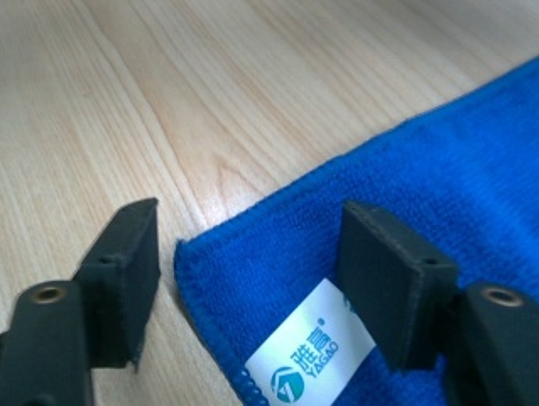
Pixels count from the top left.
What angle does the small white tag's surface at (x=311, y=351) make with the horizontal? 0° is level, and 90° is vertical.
0 deg
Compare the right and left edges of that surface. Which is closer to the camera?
left
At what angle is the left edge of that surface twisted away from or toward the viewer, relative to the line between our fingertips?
away by 1 deg
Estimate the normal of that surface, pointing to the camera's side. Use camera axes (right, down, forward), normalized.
x=0.12, y=-0.47, z=-0.87
